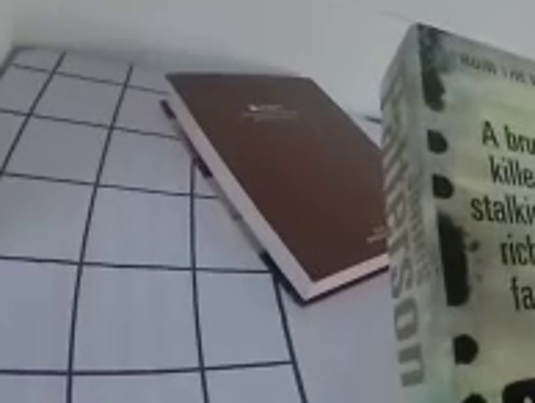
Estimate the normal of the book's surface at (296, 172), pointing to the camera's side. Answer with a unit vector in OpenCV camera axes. (0.22, -0.73, -0.64)
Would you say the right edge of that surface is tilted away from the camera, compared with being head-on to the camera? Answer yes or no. Yes
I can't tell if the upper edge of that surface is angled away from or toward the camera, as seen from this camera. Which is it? Away
